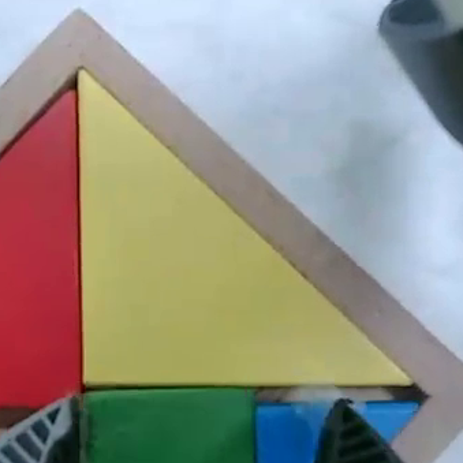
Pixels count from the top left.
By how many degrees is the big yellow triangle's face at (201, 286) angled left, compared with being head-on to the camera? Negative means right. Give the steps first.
Normal (right, down, forward): (0.17, -0.17, -0.97)
Result: -7

